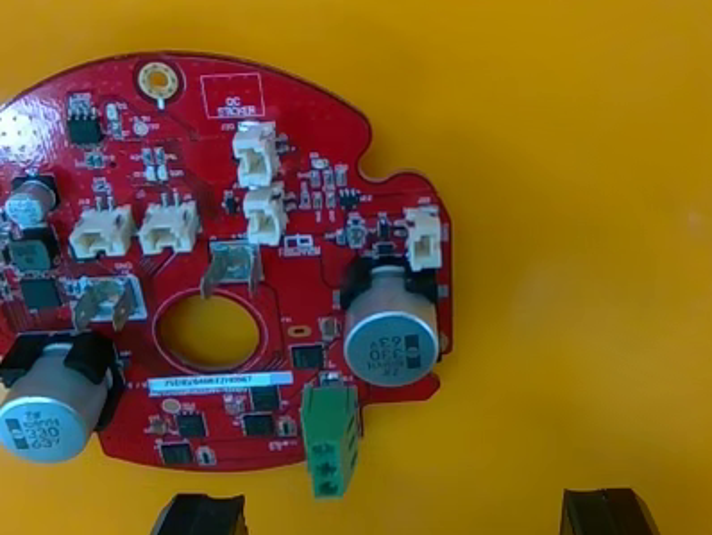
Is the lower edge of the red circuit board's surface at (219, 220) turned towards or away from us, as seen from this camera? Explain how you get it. Normal (right, down, forward): [-0.01, 0.55, -0.84]
Result: away
